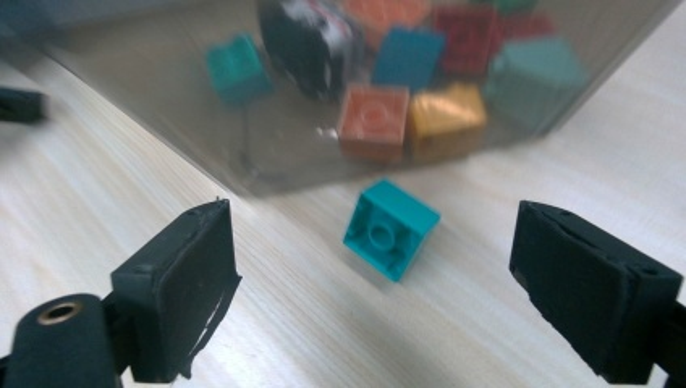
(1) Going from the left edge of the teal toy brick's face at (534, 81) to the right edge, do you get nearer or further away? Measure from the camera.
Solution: Further away
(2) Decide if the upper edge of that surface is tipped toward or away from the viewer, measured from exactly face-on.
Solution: Toward
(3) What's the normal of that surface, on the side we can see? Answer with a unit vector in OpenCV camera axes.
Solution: (0.22, 0.90, -0.38)
